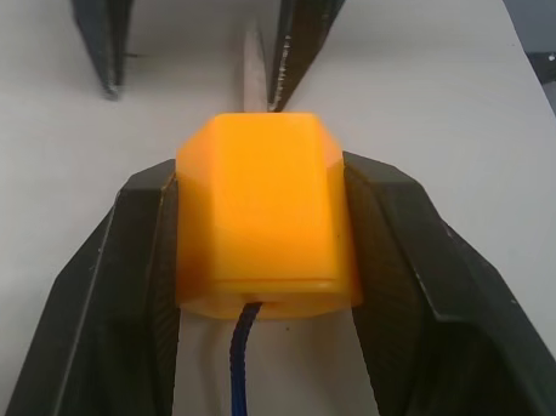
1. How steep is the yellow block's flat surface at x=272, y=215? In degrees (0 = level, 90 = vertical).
4 deg
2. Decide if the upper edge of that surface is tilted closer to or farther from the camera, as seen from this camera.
farther from the camera
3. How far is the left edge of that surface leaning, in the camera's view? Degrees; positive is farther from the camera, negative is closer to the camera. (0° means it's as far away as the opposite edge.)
-5
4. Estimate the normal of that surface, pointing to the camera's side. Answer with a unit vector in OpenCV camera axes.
[0.09, -0.35, -0.93]
